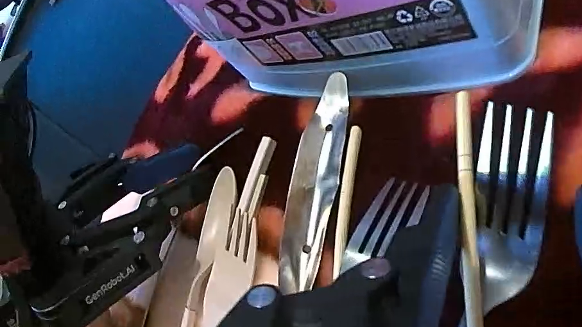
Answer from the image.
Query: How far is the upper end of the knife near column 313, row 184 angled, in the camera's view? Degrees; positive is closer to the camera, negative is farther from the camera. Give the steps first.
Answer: Ends: upper column 342, row 73; lower column 294, row 296
Axis, lower to upper (right, down, forward): [0.27, -0.94, 0.23]
Result: -12
